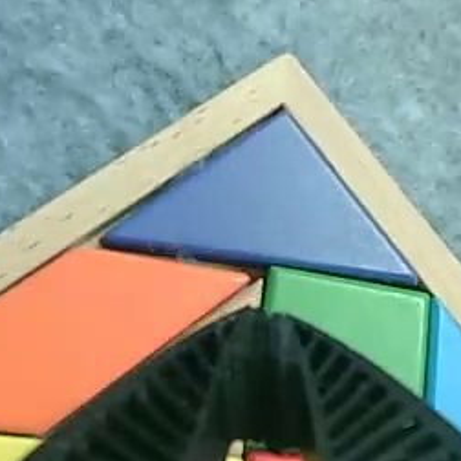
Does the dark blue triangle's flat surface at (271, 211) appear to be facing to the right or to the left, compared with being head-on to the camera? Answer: to the right
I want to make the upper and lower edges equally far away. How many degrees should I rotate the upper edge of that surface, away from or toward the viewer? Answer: turn it toward the viewer by 17°
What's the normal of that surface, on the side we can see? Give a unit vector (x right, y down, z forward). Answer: x=0.17, y=-0.26, z=-0.95
